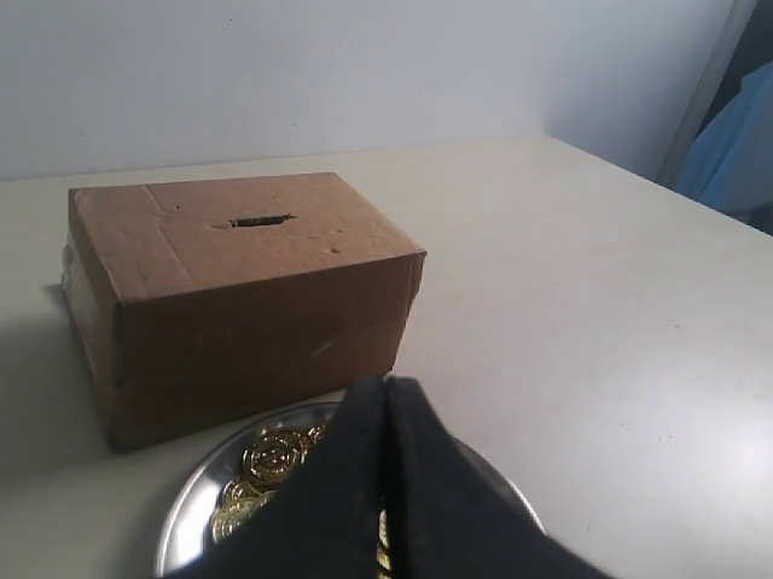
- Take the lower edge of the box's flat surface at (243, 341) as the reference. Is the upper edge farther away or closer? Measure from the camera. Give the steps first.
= Normal (right, down, forward): x=0.54, y=0.54, z=-0.65
Result: closer
